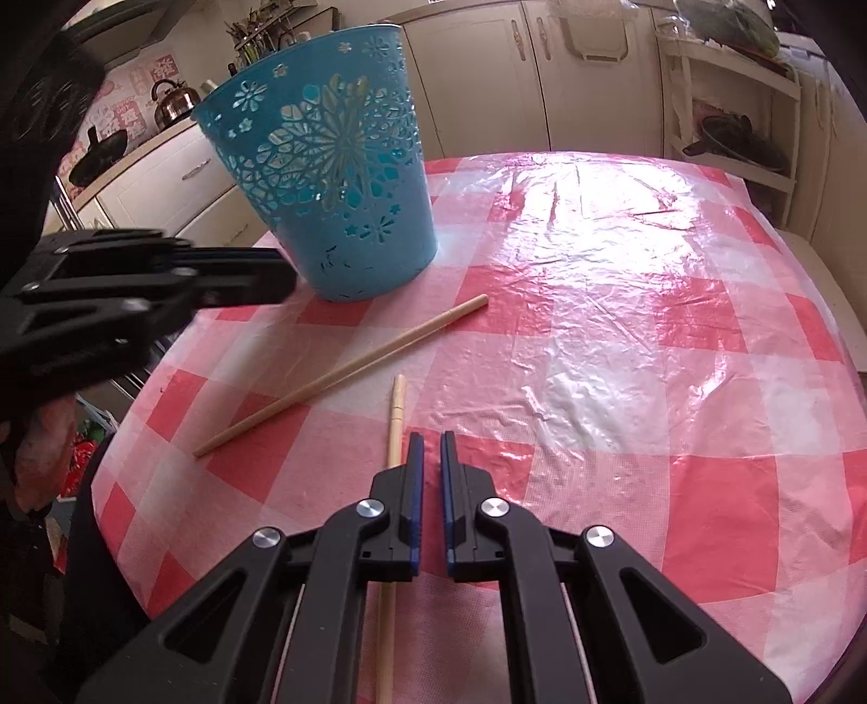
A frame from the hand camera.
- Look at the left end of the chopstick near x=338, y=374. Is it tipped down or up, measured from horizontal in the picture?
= Down.
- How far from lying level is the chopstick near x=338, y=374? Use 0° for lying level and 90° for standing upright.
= 0°.
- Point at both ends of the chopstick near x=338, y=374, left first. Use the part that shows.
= x=194, y=455 and x=488, y=298
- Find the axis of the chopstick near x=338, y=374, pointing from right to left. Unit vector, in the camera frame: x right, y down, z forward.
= (-0.88, 0.46, -0.11)
